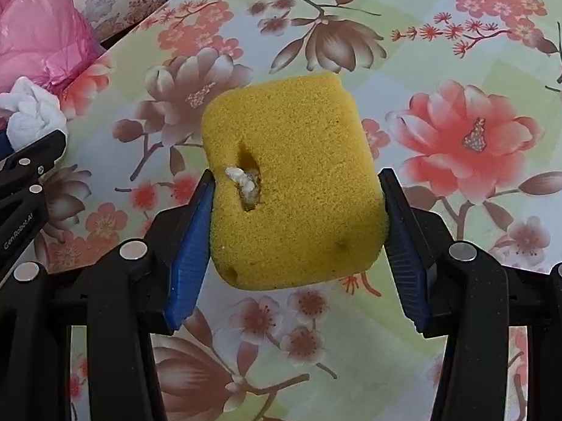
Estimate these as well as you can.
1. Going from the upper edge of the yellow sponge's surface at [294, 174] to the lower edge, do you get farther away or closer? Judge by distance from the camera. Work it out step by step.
Normal (right, down, forward): (-0.14, -0.23, -0.96)
Result: Closer
